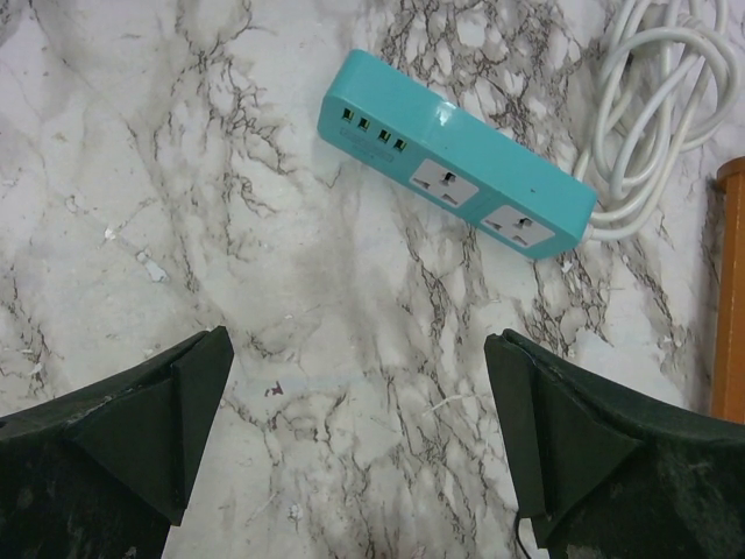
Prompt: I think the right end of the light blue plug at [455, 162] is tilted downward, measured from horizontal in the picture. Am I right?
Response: Yes

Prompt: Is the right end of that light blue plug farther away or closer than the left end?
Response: Farther away

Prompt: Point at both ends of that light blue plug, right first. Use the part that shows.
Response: [582, 238] and [329, 88]

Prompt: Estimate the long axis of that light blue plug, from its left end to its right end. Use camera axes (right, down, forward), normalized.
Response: (0.87, 0.47, 0.10)

